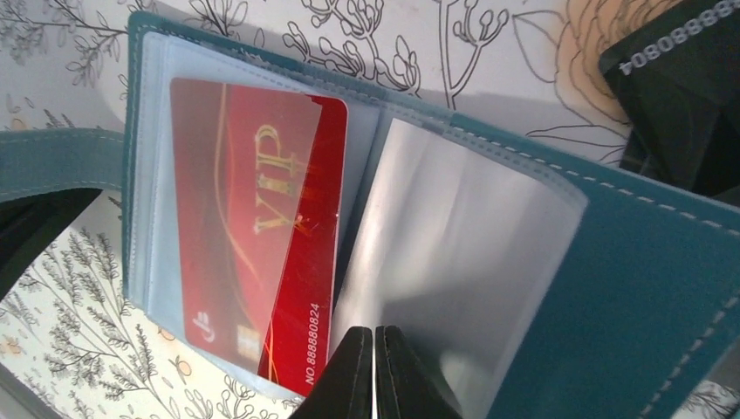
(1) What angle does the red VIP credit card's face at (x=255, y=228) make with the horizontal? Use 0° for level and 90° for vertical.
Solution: 3 deg
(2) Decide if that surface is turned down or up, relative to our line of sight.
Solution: Down
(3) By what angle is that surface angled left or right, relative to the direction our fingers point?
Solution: Left by 23 deg
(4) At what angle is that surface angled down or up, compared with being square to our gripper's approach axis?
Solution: Up by 11 deg
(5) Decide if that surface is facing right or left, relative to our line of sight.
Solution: Left
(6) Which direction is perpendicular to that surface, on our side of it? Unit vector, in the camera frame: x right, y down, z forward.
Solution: x=-0.42, y=0.23, z=-0.88
